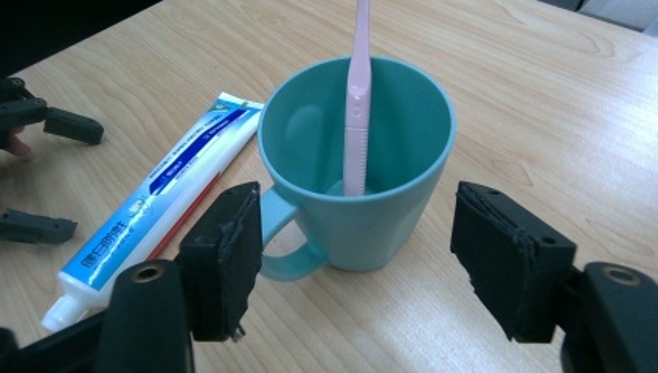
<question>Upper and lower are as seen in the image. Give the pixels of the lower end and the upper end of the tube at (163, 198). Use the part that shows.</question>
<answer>(47, 328) and (253, 97)</answer>
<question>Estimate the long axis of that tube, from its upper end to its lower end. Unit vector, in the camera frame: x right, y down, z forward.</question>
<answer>x=-0.40, y=0.73, z=-0.55</answer>
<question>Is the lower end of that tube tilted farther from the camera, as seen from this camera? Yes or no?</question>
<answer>No</answer>
